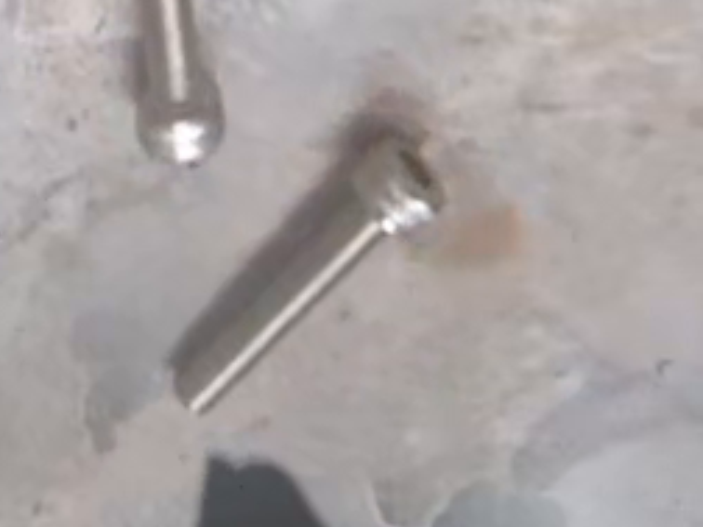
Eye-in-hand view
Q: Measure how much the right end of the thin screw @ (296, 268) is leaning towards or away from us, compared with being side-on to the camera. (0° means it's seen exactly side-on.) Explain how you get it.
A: Ends: right (416, 149); left (174, 390)
Axis, left to right (right, down, forward): (0.69, -0.61, -0.39)
Result: Towards by 24°
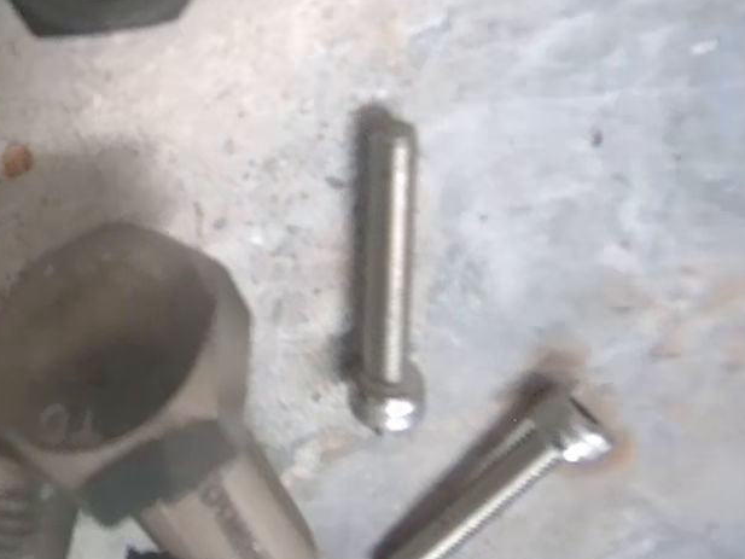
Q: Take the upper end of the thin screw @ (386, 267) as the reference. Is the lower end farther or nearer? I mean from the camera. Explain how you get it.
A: Ends: lower (385, 433); upper (386, 109)
Axis, upper to lower (right, down, forward): (-0.02, 0.78, 0.62)
Result: Farther
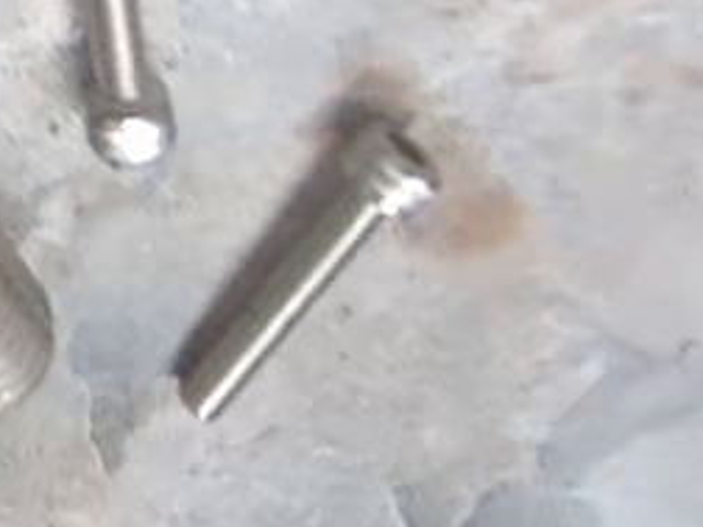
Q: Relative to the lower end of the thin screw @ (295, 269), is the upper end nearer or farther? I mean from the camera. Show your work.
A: Ends: upper (410, 139); lower (178, 400)
Axis, lower to upper (right, down, forward): (0.63, -0.64, -0.44)
Result: Nearer
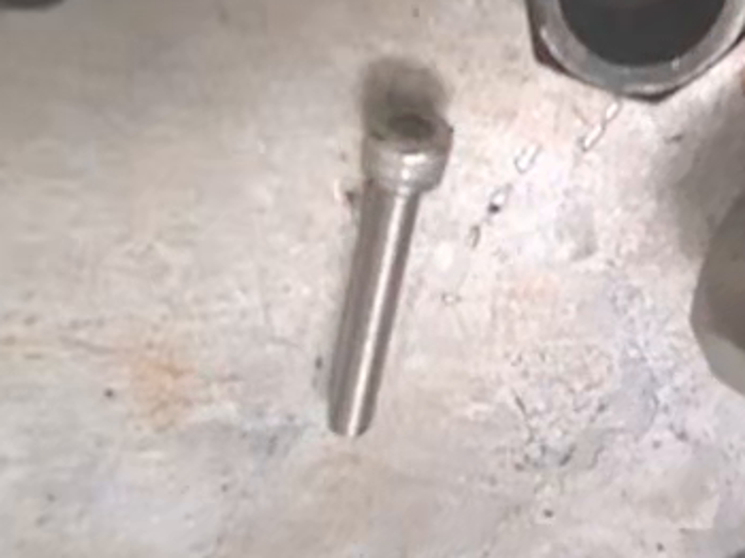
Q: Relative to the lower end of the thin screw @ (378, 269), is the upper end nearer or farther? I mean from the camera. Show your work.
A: Ends: upper (410, 109); lower (345, 435)
Axis, lower to upper (right, down, forward): (0.16, -0.81, -0.57)
Result: Nearer
